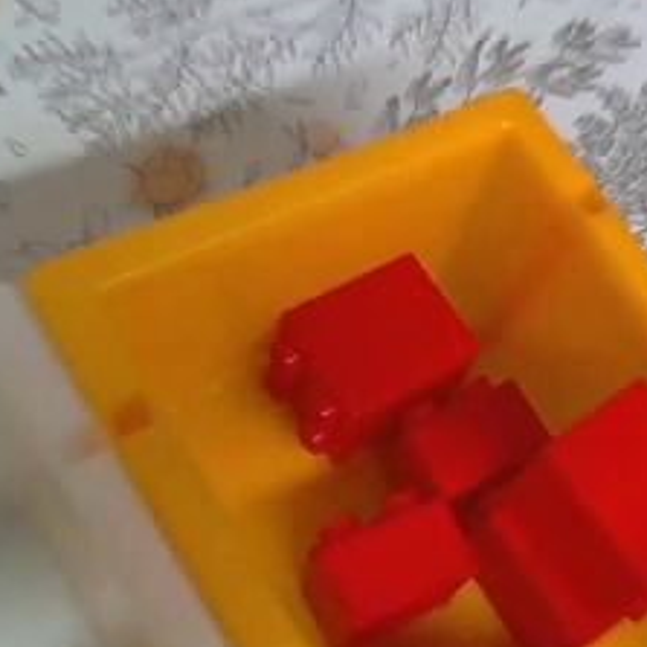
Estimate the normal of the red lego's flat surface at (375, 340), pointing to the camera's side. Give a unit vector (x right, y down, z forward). x=0.14, y=-0.45, z=-0.88
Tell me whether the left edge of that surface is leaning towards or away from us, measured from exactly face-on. Towards
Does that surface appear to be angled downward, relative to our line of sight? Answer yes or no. No
